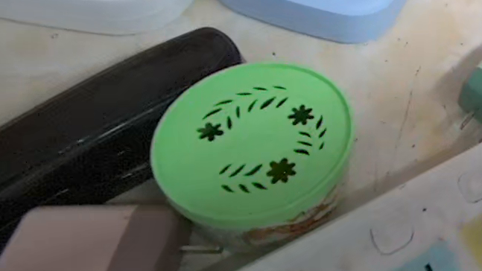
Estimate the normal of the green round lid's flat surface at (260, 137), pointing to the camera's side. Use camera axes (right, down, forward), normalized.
[-0.12, -0.45, -0.89]
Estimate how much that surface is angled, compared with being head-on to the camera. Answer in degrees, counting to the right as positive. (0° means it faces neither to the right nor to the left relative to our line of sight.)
-7
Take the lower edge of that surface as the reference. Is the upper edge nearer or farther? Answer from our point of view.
farther
